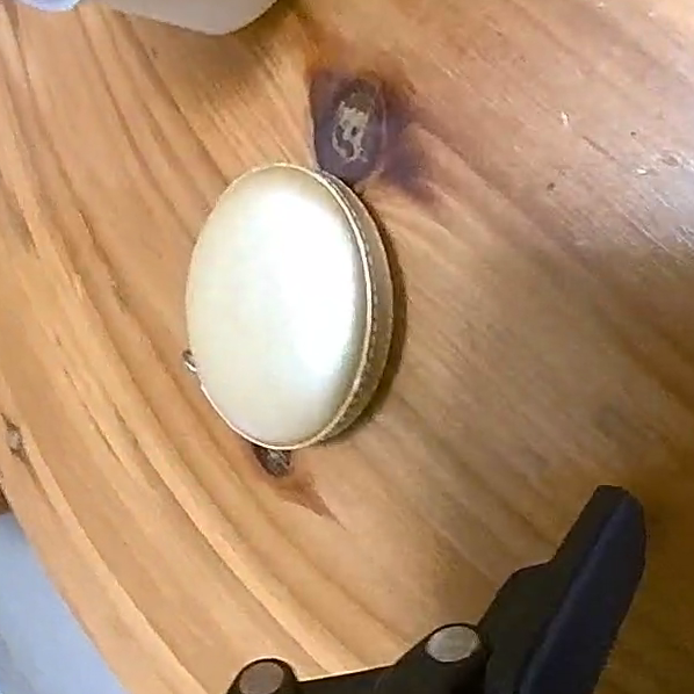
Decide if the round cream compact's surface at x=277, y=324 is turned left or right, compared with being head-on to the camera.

Left

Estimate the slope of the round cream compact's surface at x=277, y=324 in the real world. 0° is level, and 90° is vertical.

15 deg

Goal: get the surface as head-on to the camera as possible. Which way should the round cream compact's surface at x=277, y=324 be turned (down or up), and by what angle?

Turn it 4 deg down

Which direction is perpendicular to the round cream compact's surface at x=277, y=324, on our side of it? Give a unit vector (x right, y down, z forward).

x=-0.38, y=-0.03, z=-0.92

